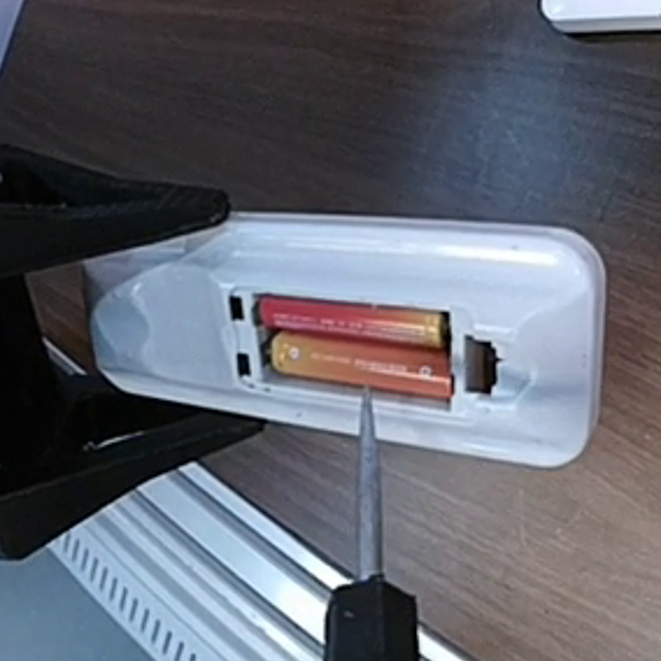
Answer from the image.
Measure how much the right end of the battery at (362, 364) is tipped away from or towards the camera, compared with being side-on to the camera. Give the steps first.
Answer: Ends: right (455, 377); left (269, 351)
Axis, left to right (right, down, forward): x=0.88, y=0.10, z=-0.47
Result: towards by 26 degrees
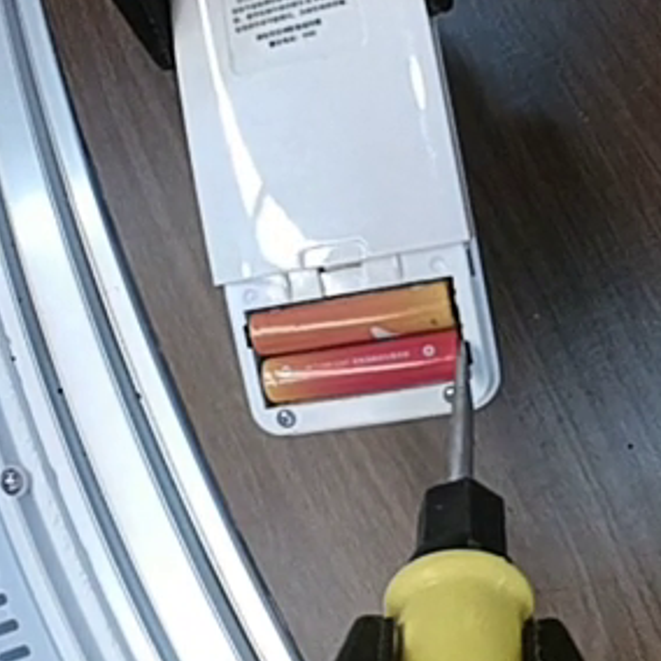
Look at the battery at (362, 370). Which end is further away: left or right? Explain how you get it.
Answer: Ends: left (262, 384); right (462, 355)
Axis, right to left (right, down, forward): x=-0.95, y=0.15, z=0.28
Result: left
